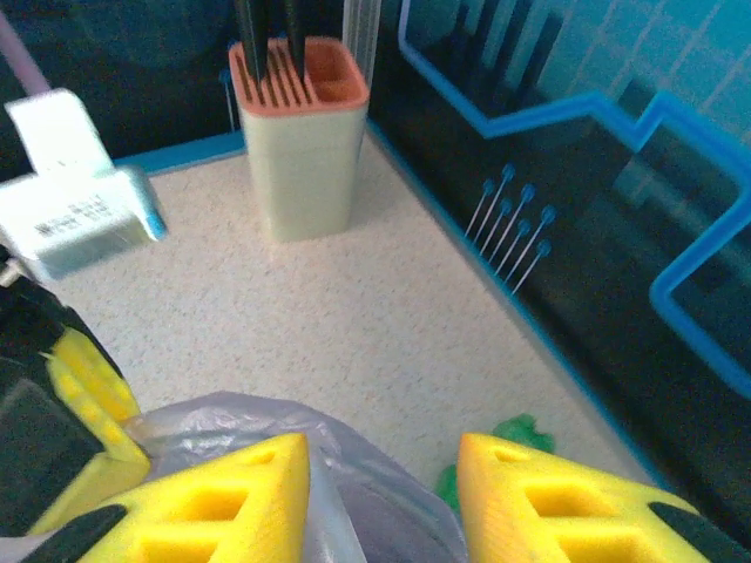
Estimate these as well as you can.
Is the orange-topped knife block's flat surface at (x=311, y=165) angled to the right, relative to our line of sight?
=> Yes
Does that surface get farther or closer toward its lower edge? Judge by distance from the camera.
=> Farther
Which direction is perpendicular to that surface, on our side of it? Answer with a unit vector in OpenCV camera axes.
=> [0.30, 0.82, -0.49]
